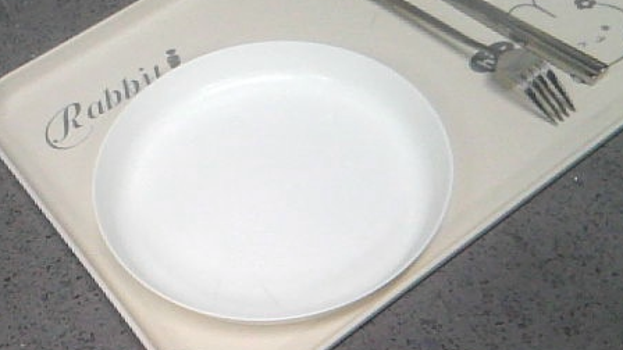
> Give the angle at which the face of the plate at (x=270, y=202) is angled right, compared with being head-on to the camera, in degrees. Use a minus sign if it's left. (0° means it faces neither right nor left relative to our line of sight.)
-5
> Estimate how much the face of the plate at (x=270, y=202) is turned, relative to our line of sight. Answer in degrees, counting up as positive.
37
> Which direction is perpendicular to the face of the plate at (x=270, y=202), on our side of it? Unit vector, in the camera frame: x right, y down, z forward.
[-0.03, -0.63, -0.78]
